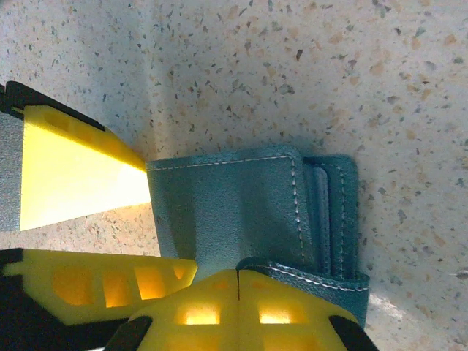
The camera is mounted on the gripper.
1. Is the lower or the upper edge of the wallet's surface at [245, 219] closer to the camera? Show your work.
Normal (right, down, forward): (-0.49, 0.17, -0.86)
Result: upper
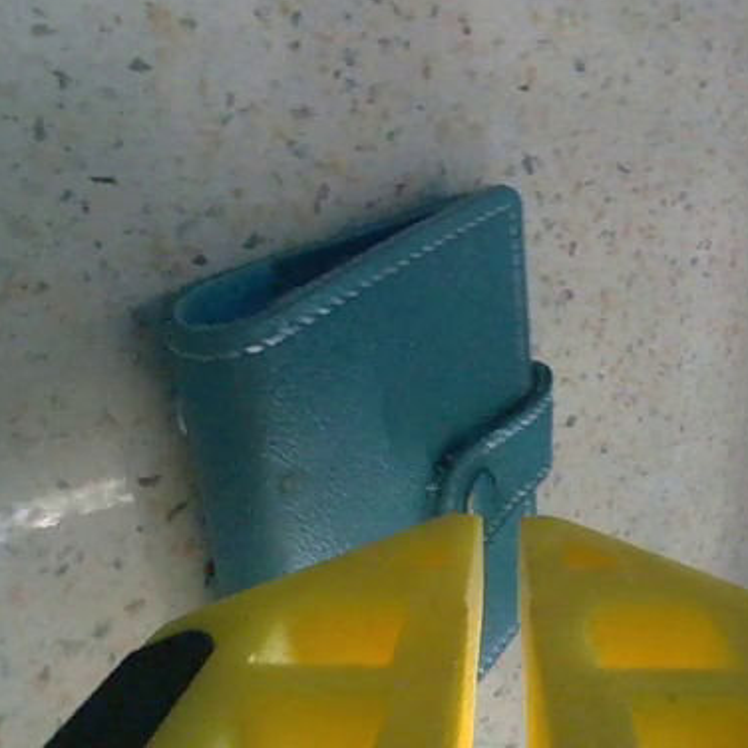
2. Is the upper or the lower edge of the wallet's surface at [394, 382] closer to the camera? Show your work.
Normal (right, down, forward): (0.74, 0.24, -0.63)
Result: upper
